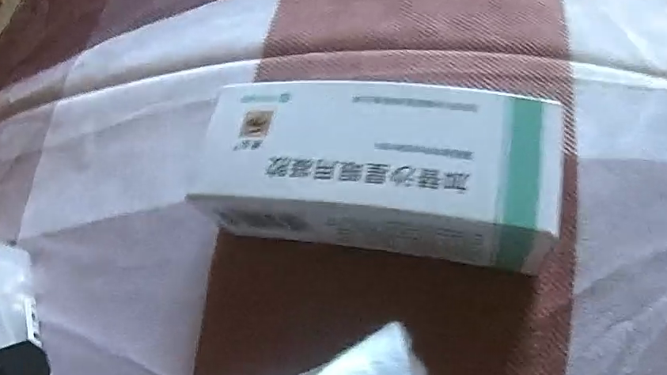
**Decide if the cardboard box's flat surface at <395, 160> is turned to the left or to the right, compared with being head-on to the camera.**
Left.

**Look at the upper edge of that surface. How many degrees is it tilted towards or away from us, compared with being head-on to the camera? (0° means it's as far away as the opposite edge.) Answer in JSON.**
{"direction": "away", "degrees": 27}

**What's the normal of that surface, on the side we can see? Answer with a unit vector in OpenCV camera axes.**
(-0.26, -0.40, -0.88)

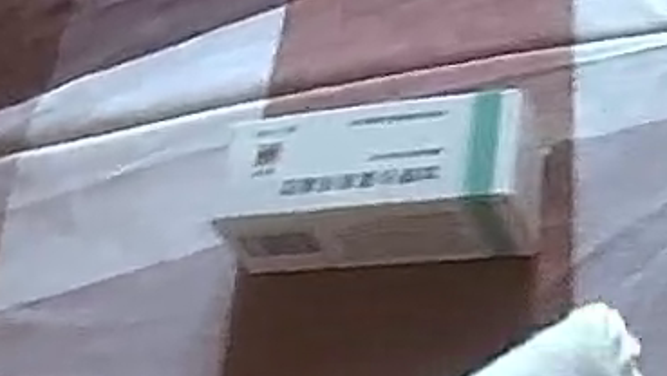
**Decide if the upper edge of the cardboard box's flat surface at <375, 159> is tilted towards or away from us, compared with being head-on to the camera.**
Away.

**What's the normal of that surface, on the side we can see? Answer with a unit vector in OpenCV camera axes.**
(-0.38, -0.54, -0.75)

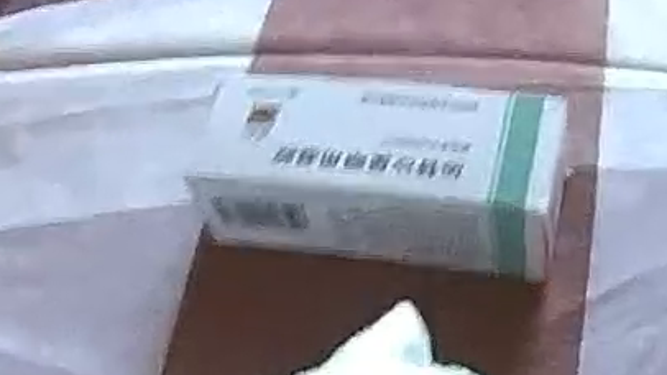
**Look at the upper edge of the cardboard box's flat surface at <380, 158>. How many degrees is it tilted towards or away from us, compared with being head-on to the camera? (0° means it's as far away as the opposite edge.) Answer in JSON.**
{"direction": "away", "degrees": 37}

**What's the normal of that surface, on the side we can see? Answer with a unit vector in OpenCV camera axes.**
(-0.20, -0.57, -0.80)

